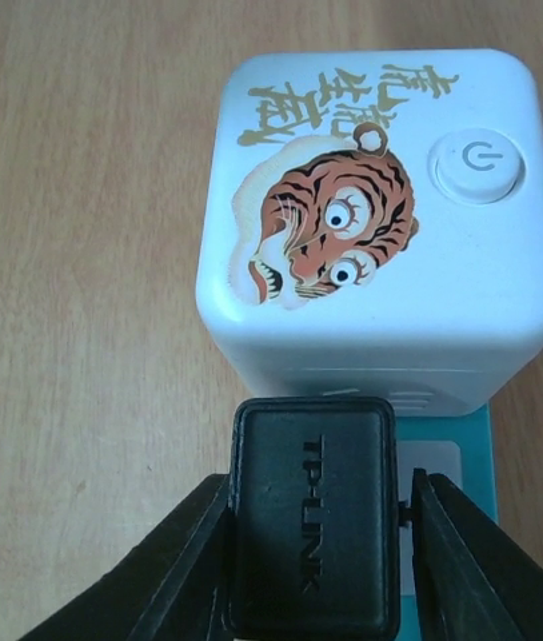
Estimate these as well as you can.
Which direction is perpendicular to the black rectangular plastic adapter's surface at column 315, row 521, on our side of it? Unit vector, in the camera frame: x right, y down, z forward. (-0.15, -0.31, -0.94)
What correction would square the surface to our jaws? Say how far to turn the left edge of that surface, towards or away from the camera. turn it 3° towards the camera
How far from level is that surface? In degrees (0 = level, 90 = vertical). 4°
